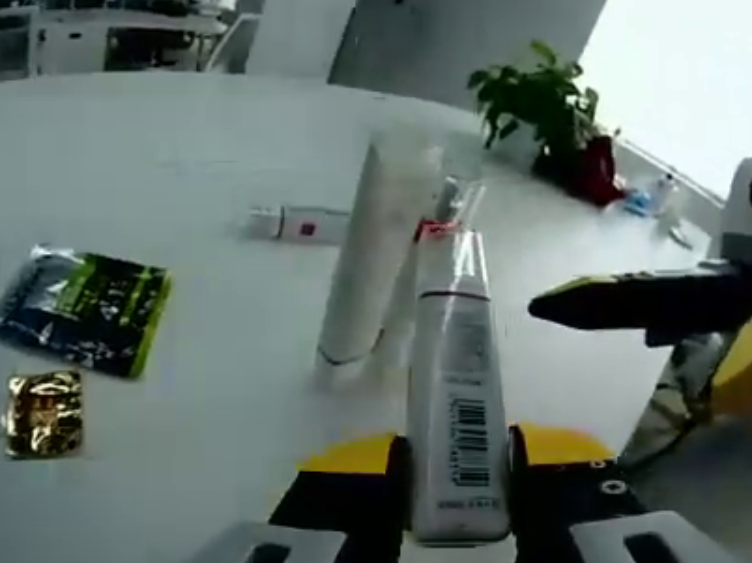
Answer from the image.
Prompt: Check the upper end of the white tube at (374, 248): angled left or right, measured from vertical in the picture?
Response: Right

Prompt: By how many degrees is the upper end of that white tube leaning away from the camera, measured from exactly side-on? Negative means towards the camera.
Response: -31

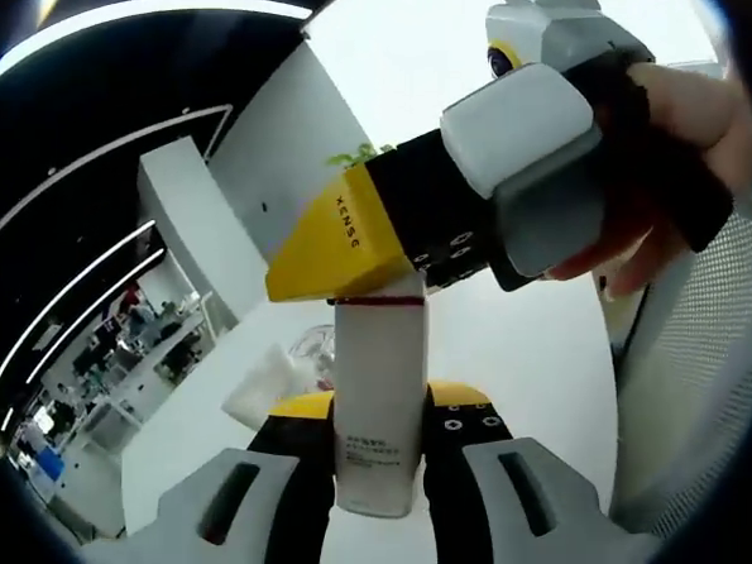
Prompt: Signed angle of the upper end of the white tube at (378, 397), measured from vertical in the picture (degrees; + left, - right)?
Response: -1

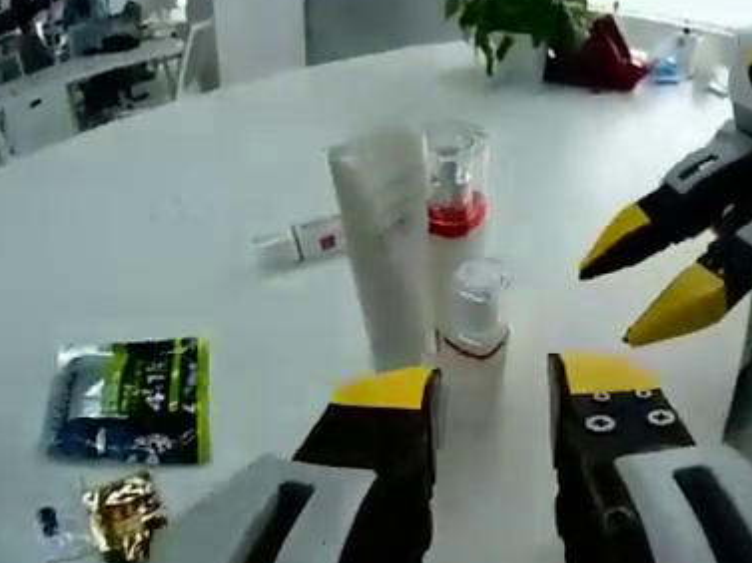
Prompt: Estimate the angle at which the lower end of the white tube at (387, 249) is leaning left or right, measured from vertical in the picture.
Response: Right by 7 degrees

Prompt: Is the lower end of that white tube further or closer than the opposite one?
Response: Further

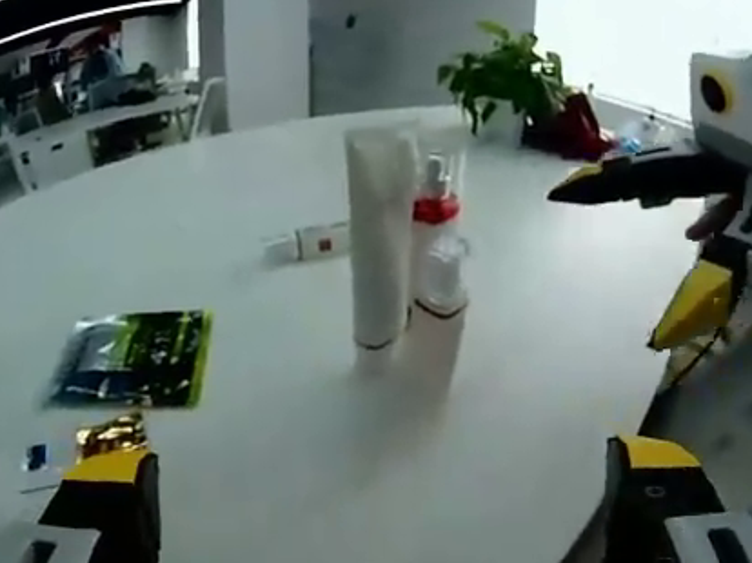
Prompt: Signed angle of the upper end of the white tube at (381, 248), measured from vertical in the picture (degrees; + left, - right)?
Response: -2

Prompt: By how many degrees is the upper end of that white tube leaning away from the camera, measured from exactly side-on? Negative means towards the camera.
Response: -30

